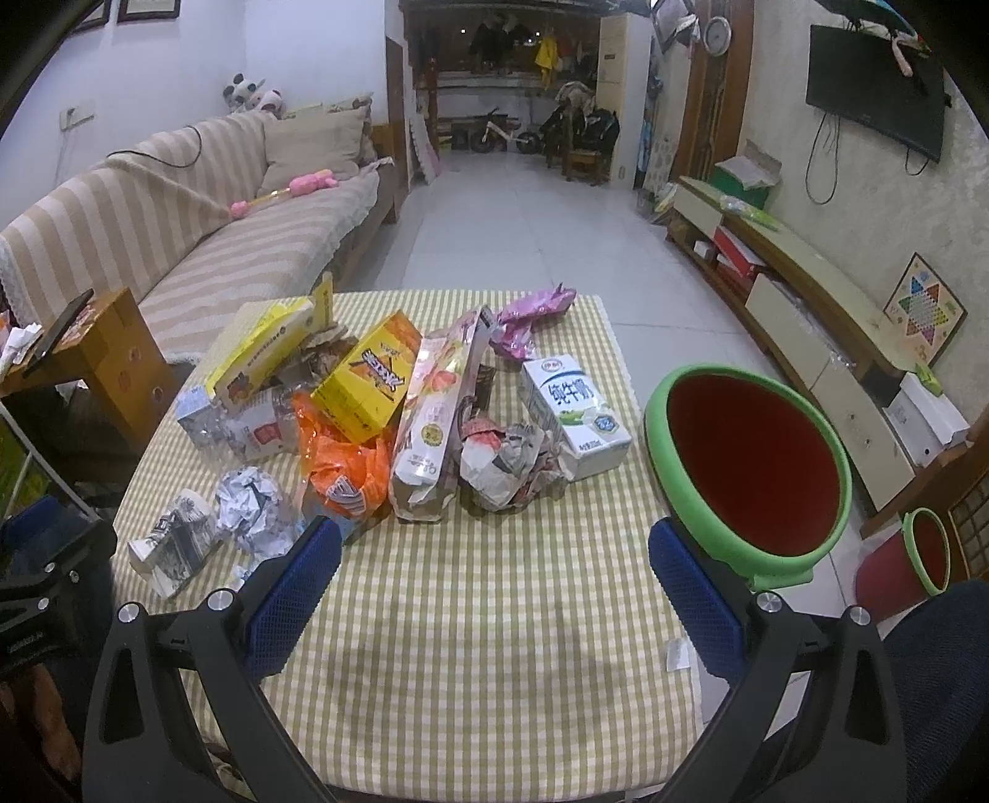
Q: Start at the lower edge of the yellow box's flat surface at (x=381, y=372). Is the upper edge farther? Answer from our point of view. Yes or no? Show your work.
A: Normal (right, down, forward): (0.76, -0.45, -0.46)
Result: yes
